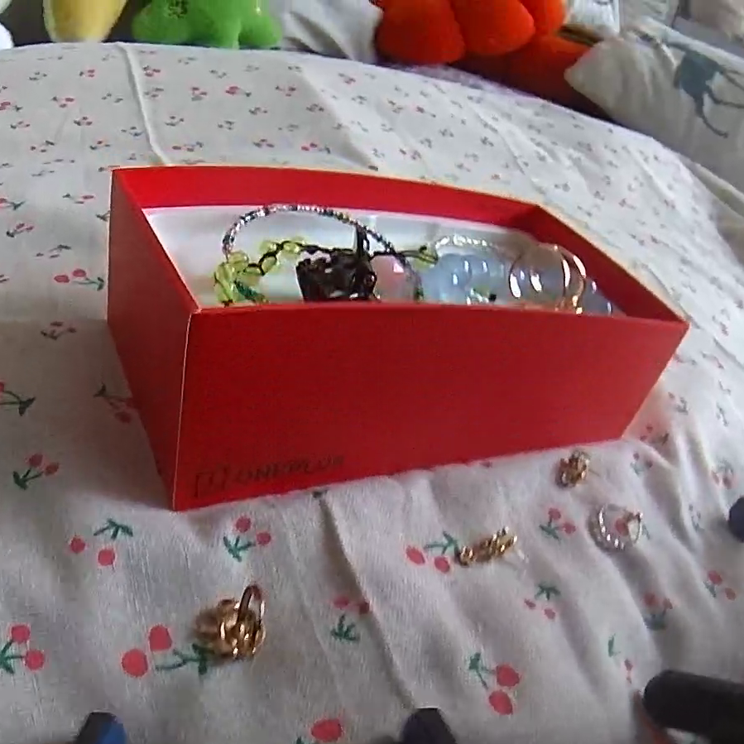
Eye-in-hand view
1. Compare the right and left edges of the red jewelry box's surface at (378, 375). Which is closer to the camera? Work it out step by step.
Normal (right, down, forward): [0.47, 0.57, -0.68]
Result: The left edge.
